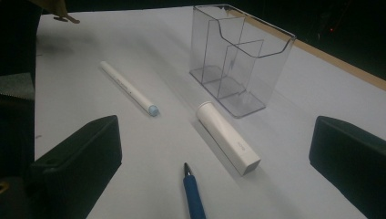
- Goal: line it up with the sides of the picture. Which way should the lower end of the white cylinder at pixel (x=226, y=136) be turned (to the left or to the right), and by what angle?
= turn it to the left by 39°
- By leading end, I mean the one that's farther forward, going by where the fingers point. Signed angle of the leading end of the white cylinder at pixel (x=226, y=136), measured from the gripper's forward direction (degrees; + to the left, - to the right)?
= 34
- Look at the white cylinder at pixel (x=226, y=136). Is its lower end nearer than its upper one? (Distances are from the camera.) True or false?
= true
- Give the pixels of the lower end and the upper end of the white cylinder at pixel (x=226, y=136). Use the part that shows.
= (x=253, y=170) and (x=201, y=104)
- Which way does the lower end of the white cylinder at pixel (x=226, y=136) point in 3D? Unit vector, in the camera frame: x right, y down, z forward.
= x=0.49, y=0.66, z=-0.57
